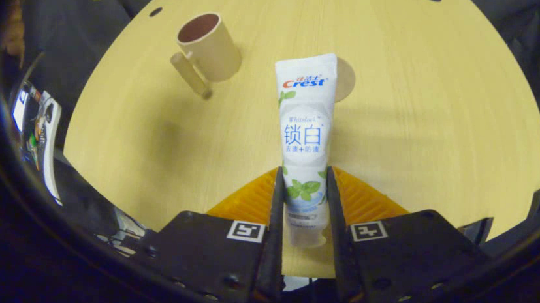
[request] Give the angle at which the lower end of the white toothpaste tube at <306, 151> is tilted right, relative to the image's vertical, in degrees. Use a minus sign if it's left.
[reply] 0
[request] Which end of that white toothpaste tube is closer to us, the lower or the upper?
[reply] Upper
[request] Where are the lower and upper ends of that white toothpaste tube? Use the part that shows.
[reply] <306, 247> and <306, 52>
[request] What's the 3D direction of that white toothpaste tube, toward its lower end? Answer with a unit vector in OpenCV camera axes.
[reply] x=0.00, y=0.97, z=0.24
